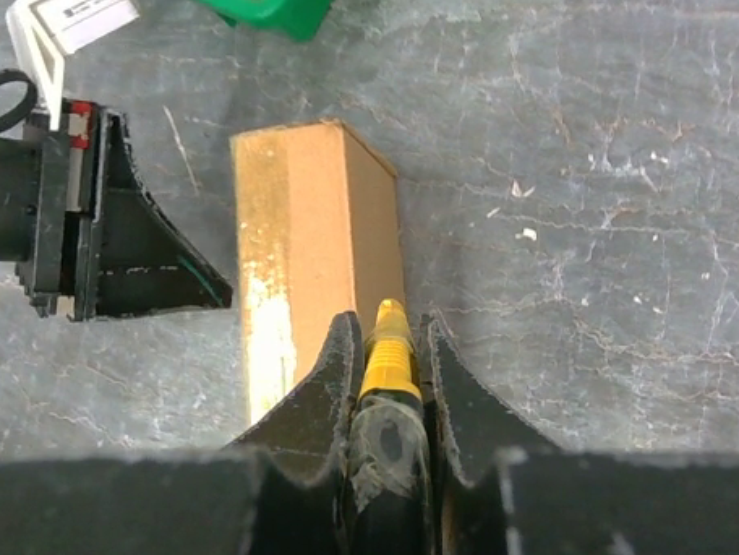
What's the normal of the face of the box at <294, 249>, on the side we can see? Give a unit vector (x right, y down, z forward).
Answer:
[-0.31, -0.10, -0.95]
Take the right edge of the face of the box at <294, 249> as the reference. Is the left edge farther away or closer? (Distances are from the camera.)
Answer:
Farther away
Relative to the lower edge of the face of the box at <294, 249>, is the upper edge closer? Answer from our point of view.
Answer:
No
